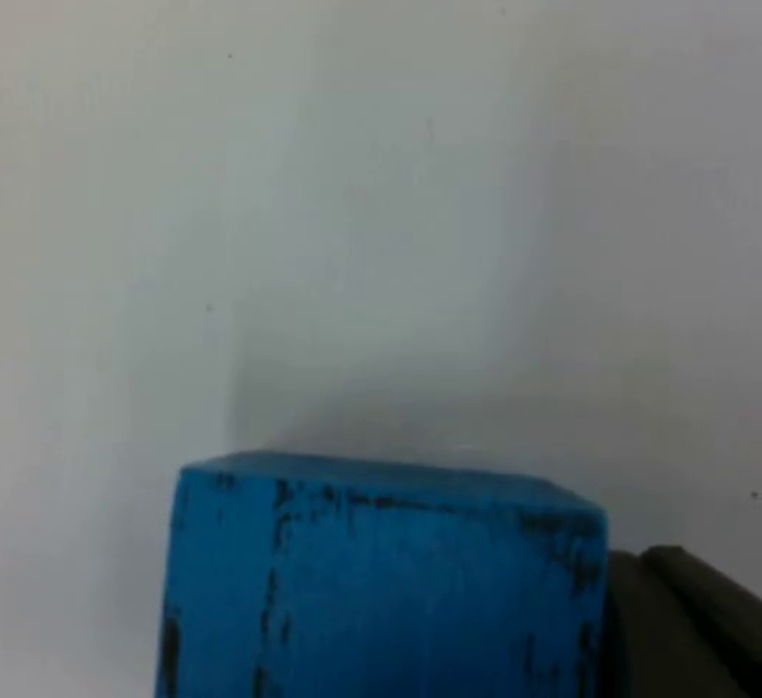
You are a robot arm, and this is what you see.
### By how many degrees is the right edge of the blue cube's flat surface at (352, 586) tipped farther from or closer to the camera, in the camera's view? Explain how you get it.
Normal (right, down, forward): x=-0.07, y=-0.14, z=-0.99
Result: 6° closer.

